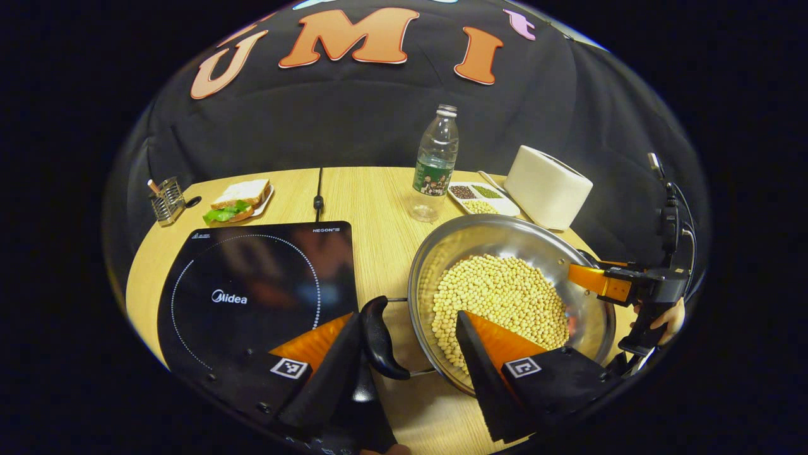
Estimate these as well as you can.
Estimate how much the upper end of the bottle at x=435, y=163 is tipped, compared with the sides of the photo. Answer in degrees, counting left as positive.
-13
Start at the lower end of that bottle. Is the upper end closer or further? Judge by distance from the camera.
closer
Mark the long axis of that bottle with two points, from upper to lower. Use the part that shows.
x=448, y=105 and x=421, y=221
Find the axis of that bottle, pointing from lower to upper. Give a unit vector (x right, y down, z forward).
(0.15, -0.84, -0.51)
